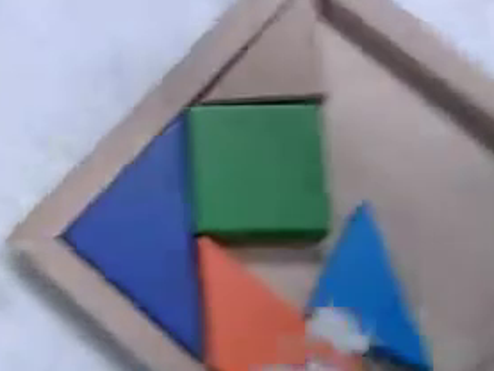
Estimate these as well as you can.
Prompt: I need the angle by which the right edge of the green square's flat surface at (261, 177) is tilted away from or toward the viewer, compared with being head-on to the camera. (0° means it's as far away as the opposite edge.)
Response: 15 degrees away

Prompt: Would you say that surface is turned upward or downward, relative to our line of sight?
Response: Up

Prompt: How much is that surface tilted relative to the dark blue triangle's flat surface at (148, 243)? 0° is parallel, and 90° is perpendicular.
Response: 1 degree

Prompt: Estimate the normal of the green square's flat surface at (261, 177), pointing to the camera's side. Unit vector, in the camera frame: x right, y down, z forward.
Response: [0.22, -0.30, -0.93]

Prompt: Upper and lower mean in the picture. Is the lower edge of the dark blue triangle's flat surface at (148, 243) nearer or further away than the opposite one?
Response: Nearer

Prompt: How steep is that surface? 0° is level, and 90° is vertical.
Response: 3 degrees

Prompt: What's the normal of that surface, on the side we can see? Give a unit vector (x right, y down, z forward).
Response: [0.24, -0.29, -0.93]

